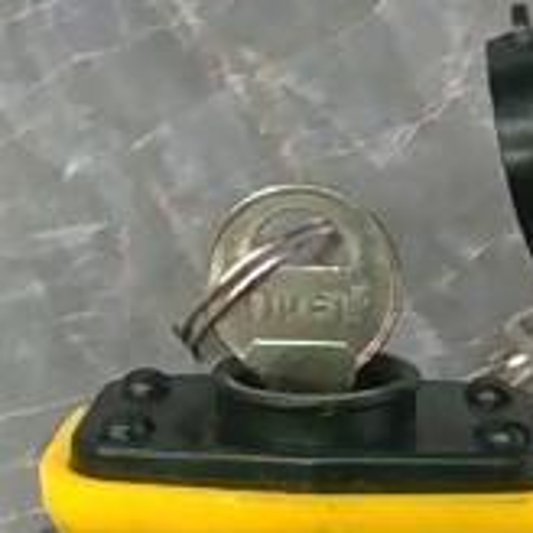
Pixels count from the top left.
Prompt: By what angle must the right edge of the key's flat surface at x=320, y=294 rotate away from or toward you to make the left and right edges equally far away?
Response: Turn it 1 degree away from me

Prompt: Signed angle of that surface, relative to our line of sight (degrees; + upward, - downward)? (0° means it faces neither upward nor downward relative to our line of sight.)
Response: 0

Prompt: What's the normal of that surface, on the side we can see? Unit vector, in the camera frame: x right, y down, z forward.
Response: x=-0.05, y=-0.02, z=-1.00

